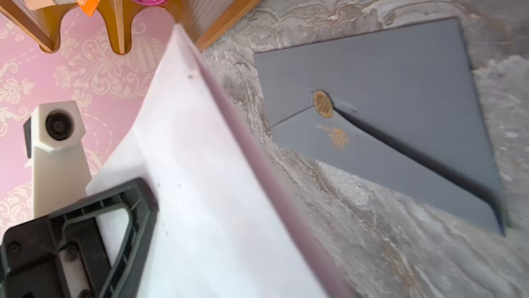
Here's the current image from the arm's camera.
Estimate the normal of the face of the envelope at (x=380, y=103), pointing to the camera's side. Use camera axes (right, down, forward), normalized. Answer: [-0.87, 0.29, -0.40]
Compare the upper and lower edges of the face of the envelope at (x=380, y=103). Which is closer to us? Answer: upper
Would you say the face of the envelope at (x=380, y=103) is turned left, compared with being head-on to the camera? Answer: yes
